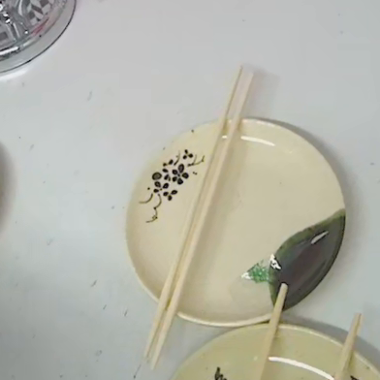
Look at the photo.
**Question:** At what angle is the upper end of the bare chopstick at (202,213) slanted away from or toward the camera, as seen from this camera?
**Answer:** 28° away

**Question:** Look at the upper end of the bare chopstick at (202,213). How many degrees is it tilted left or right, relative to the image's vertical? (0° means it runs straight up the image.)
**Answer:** 19° right

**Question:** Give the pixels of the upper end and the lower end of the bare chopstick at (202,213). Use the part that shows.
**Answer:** (252,71) and (150,363)

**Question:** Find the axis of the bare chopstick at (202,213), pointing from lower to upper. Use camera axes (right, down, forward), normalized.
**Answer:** x=0.34, y=-0.82, z=0.46

